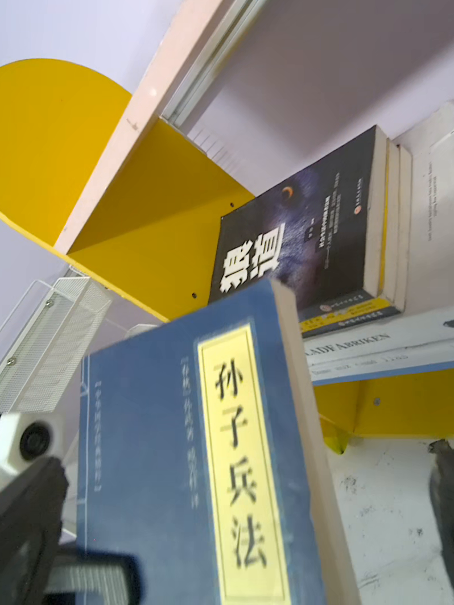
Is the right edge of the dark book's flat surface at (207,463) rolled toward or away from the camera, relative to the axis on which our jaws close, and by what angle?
Toward by 35 degrees.
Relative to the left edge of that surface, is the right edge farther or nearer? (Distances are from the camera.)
Nearer.
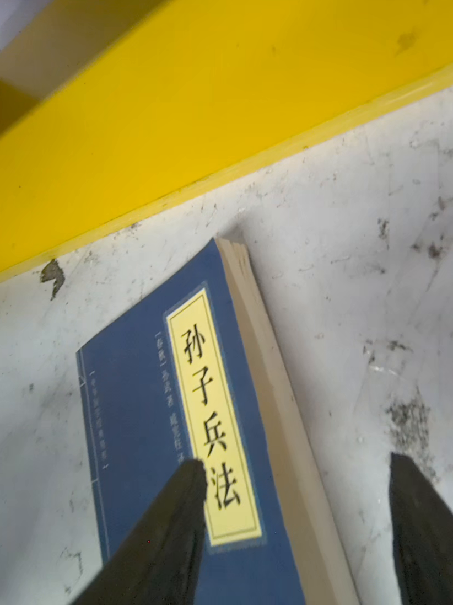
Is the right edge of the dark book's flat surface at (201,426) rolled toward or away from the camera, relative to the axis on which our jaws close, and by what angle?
Toward by 35 degrees.
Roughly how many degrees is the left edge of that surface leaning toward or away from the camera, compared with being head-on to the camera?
Away by 49 degrees.
